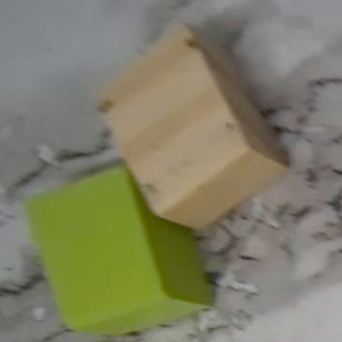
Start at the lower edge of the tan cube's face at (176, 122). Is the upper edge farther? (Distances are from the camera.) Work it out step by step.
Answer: Normal (right, down, forward): (-0.68, -0.21, -0.70)
Result: yes
